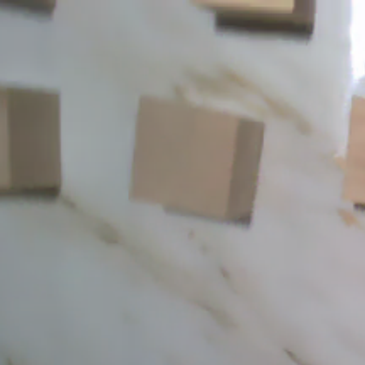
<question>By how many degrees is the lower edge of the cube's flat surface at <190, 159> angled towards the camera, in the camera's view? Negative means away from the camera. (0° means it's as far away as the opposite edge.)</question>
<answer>-2</answer>
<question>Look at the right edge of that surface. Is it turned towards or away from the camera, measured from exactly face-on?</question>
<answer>towards the camera</answer>
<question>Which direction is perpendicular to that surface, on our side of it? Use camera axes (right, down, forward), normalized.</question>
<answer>x=-0.32, y=0.06, z=-0.94</answer>
